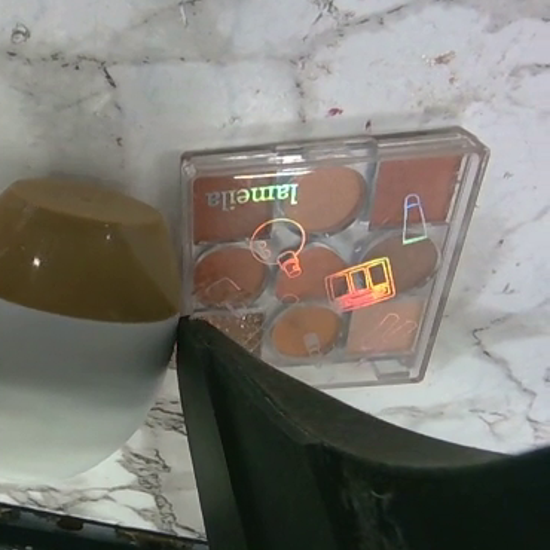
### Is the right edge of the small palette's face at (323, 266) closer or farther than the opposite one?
farther

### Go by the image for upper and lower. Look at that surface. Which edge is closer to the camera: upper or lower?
upper

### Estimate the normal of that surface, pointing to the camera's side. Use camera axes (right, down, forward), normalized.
(0.19, 0.56, -0.81)

